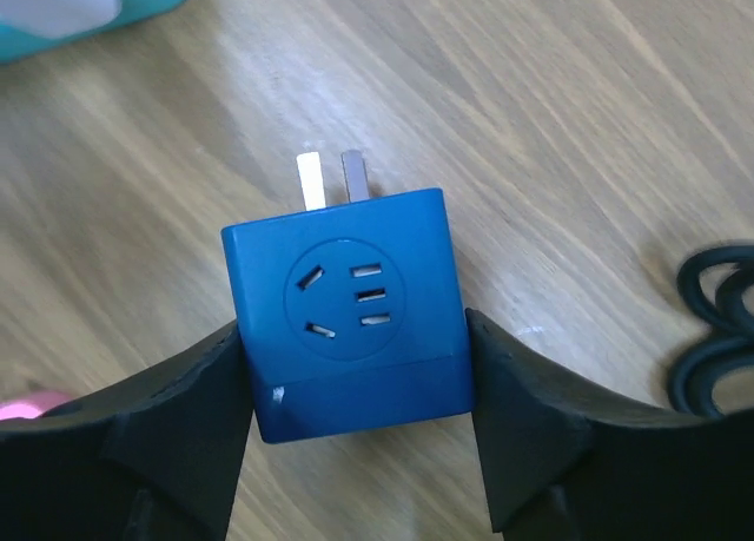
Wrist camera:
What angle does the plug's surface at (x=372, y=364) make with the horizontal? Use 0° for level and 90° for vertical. 5°
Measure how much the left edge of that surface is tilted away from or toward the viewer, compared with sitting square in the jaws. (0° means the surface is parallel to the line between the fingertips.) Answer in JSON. {"direction": "none", "degrees": 0}
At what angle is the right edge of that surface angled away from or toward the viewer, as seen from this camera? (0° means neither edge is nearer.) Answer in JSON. {"direction": "toward", "degrees": 1}
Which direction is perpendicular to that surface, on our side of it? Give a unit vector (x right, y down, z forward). x=-0.02, y=0.05, z=-1.00
